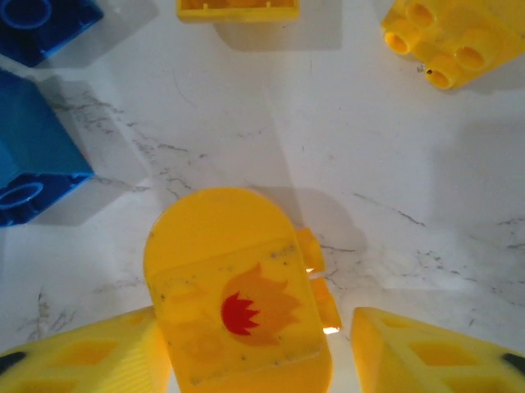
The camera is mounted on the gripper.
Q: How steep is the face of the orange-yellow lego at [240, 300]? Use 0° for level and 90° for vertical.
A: 5°
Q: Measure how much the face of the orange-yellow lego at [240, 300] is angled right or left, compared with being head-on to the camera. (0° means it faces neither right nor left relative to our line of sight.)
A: 5° left
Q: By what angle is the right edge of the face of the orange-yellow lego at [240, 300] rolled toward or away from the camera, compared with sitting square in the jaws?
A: 1° toward
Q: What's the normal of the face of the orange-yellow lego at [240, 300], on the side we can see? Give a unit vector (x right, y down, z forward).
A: (-0.03, -0.04, -1.00)
